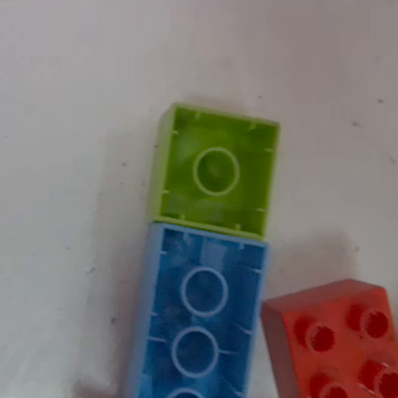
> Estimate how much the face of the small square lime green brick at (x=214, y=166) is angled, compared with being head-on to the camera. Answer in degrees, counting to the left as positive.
-15
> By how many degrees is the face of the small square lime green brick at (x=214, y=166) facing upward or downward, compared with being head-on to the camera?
upward by 4 degrees
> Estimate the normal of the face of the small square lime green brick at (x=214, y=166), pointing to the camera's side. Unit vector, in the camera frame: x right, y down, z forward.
(0.23, -0.01, -0.97)
